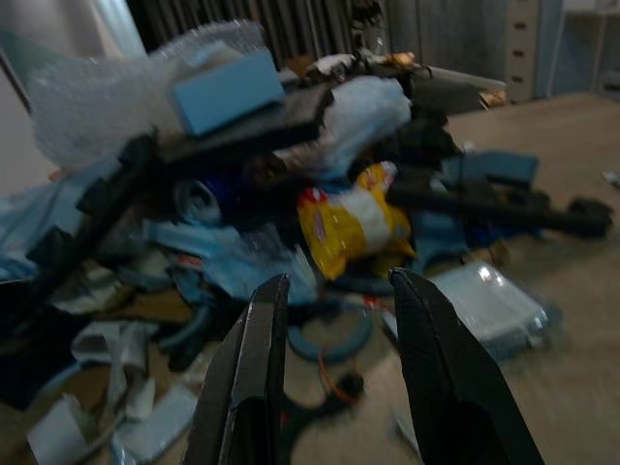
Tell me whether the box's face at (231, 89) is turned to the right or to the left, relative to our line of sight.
Right
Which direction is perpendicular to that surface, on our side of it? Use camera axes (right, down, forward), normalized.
x=0.44, y=0.22, z=-0.87
